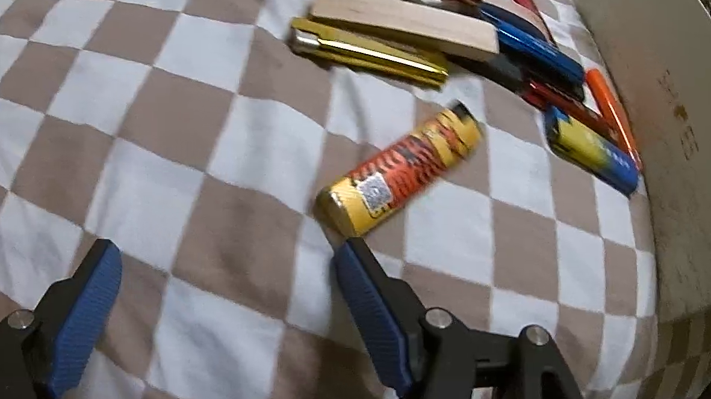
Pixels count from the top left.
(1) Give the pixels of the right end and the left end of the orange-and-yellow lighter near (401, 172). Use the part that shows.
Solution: (473, 115) and (325, 225)
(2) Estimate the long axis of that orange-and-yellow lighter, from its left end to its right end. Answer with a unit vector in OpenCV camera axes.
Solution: (0.74, -0.50, 0.45)
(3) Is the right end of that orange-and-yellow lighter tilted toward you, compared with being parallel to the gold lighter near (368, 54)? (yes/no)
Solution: no
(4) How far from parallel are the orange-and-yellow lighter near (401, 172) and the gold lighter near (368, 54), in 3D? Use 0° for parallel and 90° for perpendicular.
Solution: 46 degrees
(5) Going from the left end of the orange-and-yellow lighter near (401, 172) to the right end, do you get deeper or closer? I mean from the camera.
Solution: deeper
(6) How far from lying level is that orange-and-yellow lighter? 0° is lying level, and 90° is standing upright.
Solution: 2 degrees
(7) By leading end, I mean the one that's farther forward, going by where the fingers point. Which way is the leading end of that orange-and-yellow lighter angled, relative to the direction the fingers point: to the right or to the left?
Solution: right
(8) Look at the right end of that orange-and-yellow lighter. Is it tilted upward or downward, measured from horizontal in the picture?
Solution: up
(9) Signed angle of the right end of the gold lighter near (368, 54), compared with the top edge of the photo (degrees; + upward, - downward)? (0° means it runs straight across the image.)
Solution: -16
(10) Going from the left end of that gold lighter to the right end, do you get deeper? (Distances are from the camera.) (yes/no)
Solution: yes
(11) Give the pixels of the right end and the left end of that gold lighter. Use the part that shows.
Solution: (447, 79) and (288, 34)
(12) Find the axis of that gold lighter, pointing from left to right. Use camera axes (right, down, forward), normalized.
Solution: (0.94, 0.23, 0.25)
